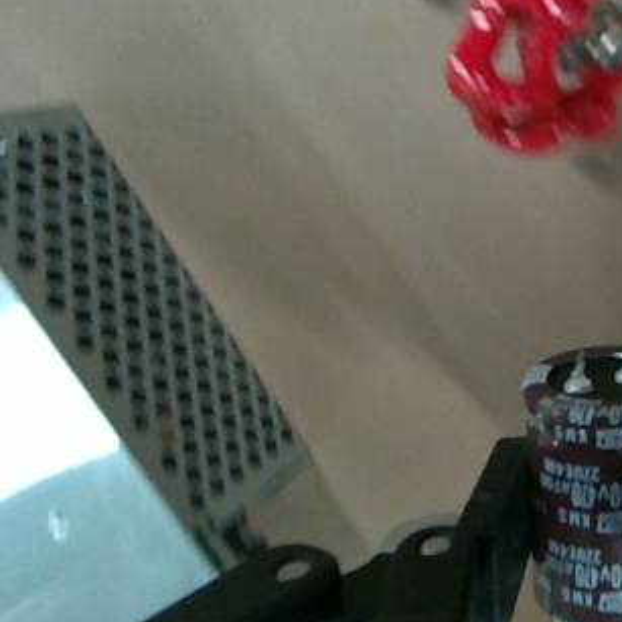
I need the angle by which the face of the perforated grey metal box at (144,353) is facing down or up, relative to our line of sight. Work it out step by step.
Normal (right, down, forward): [0.61, -0.41, -0.68]
Result: 26° up
